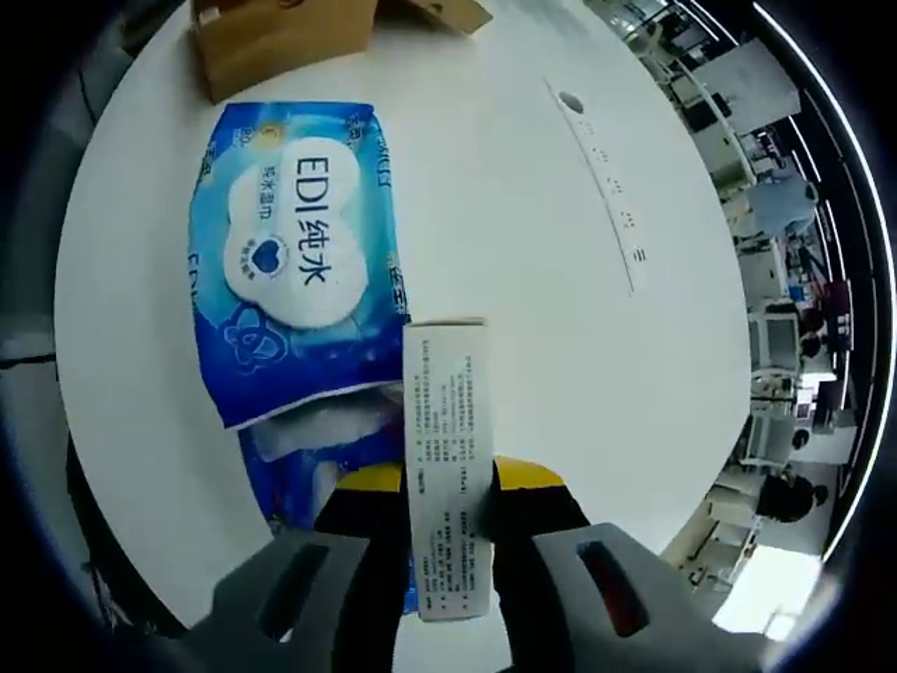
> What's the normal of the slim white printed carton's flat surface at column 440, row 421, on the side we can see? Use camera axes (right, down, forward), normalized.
x=0.08, y=-0.14, z=-0.99
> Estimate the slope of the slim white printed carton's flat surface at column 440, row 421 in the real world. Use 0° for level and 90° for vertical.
15 degrees.
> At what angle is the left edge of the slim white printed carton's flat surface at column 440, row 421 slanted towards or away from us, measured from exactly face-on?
Towards us by 3 degrees.
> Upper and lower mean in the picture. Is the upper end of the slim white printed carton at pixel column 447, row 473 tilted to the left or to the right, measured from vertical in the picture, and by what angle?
To the left by 1 degree.
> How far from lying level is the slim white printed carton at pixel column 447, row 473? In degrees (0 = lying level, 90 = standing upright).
6 degrees.
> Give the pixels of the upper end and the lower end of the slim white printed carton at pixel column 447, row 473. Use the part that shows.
column 445, row 319 and column 449, row 621
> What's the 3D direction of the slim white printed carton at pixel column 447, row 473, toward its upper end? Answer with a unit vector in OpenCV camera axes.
x=-0.01, y=-0.99, z=0.17
